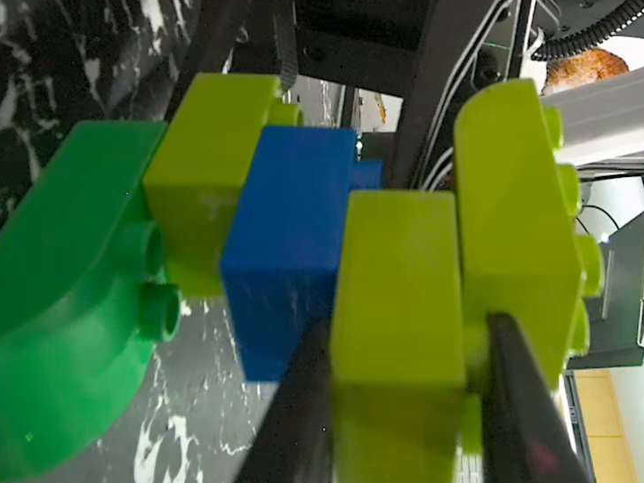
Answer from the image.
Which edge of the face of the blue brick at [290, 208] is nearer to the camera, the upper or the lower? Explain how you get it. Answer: Normal (right, down, forward): (-0.03, -0.57, -0.82)
Result: lower
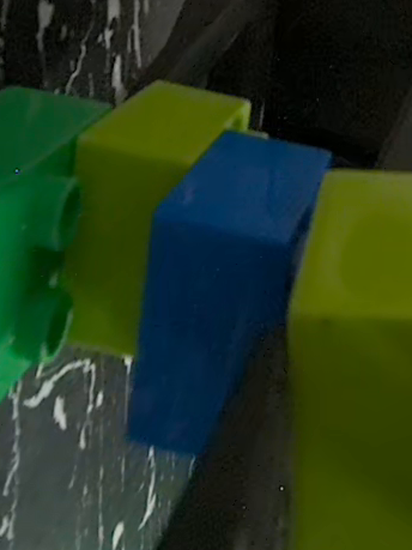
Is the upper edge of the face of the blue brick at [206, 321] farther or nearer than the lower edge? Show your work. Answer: Normal (right, down, forward): (-0.32, 0.54, -0.78)
Result: nearer
